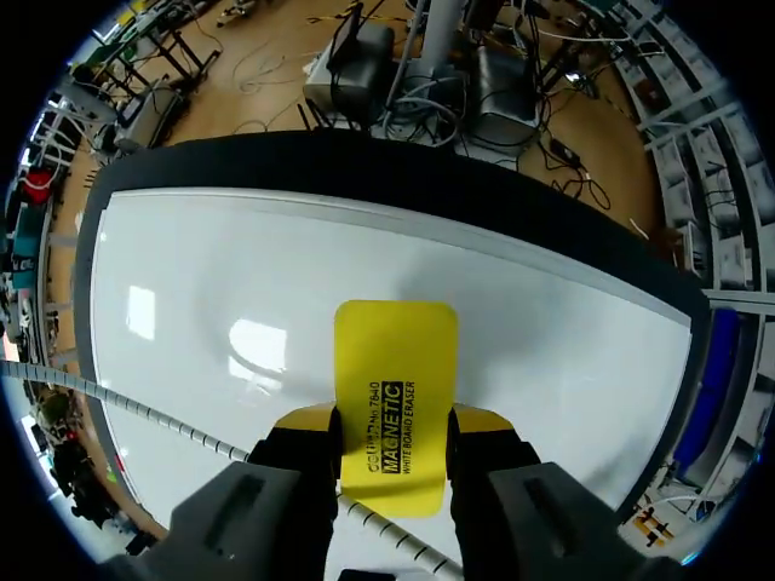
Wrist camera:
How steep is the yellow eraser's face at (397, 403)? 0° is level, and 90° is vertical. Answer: 8 deg
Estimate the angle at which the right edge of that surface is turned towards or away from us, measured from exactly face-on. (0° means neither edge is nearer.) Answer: Away by 3 deg
